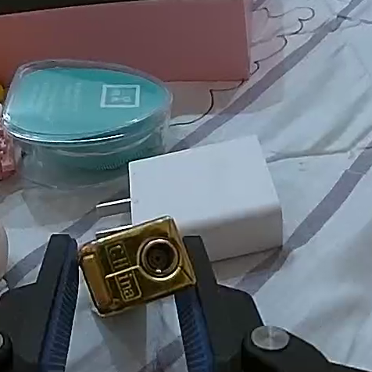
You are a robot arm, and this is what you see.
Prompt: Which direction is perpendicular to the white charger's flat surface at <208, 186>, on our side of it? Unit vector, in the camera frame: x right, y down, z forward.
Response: [-0.18, -0.66, -0.72]

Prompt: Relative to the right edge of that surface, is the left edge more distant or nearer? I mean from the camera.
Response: More distant.

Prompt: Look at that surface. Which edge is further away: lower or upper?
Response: Upper.

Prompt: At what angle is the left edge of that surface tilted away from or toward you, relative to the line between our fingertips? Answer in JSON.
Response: {"direction": "away", "degrees": 16}

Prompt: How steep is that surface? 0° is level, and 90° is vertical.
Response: 3 degrees.

